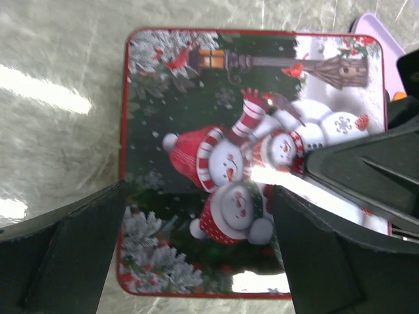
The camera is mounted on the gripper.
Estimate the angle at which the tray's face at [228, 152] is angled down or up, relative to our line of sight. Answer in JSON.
{"direction": "up", "degrees": 4}
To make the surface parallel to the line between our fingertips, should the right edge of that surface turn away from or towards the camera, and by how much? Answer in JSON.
{"turn": "towards", "degrees": 1}
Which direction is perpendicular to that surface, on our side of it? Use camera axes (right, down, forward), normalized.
(0.01, -0.06, -1.00)
